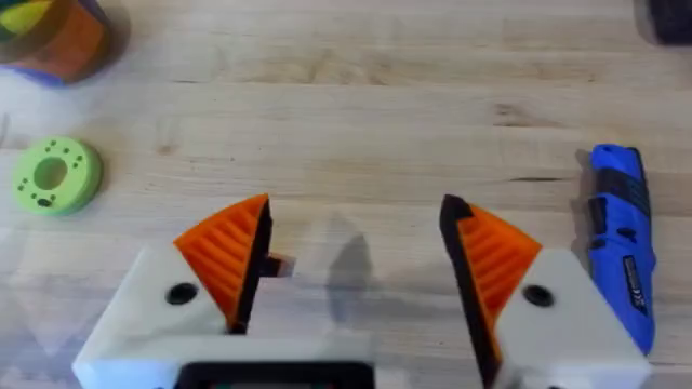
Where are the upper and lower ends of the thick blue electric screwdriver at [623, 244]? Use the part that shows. [614, 143] and [633, 352]
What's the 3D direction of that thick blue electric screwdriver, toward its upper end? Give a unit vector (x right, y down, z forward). x=0.12, y=-0.95, z=0.29
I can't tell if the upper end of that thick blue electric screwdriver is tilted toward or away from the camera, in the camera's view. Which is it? away from the camera
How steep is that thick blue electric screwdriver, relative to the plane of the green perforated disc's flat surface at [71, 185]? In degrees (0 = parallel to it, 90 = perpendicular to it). 3°
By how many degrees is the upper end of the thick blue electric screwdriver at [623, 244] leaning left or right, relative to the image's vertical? 5° left
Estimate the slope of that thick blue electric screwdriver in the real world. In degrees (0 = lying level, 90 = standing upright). 5°
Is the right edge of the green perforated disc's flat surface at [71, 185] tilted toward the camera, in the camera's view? yes
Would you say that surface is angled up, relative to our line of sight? yes
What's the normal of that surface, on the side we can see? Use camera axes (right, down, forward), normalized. x=-0.08, y=-0.24, z=-0.97
